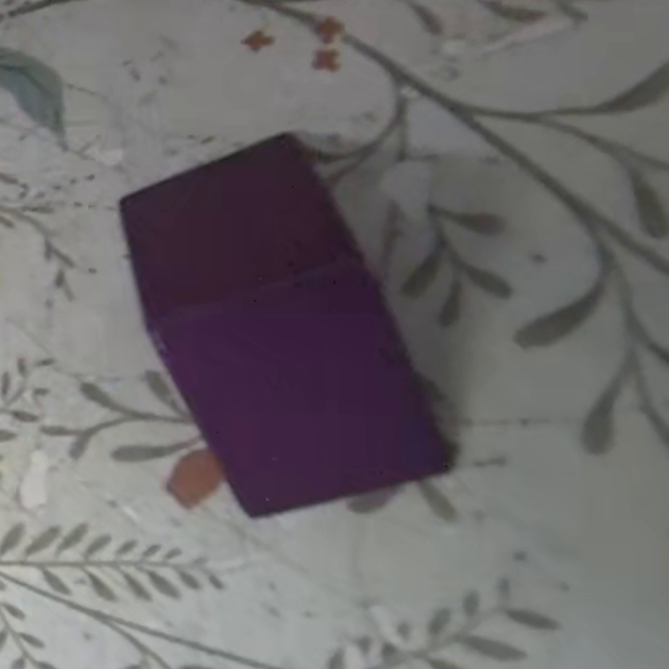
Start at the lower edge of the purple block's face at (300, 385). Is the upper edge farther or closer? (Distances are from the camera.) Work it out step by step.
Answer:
Normal (right, down, forward): x=0.23, y=0.56, z=-0.79
Result: closer
